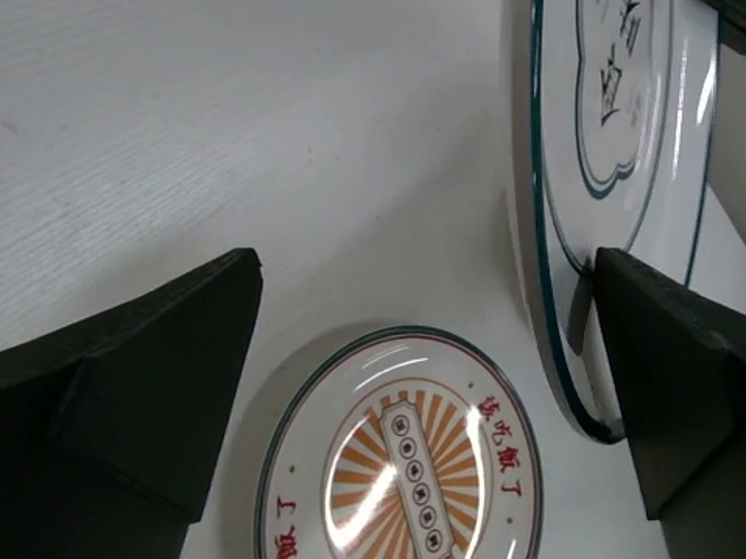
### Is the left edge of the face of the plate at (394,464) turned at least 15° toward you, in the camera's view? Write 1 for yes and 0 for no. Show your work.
Normal (right, down, forward): [0.51, -0.16, -0.85]
Result: 1

